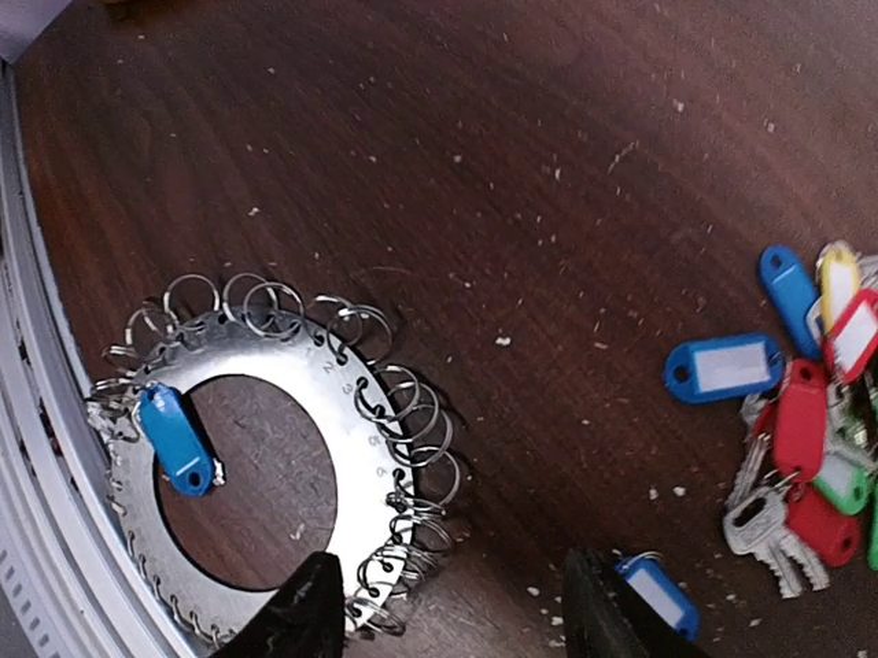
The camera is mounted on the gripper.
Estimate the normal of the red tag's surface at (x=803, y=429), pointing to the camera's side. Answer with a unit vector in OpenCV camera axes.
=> x=-0.18, y=-0.50, z=-0.85
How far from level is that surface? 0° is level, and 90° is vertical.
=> 19°
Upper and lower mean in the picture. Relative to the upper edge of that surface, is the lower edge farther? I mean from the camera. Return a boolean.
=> false
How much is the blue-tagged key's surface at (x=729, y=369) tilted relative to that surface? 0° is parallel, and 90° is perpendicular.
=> 14°
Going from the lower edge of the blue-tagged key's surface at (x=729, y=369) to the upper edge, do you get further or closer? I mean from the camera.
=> further
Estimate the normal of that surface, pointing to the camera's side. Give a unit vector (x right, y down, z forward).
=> x=-0.17, y=-0.28, z=-0.95
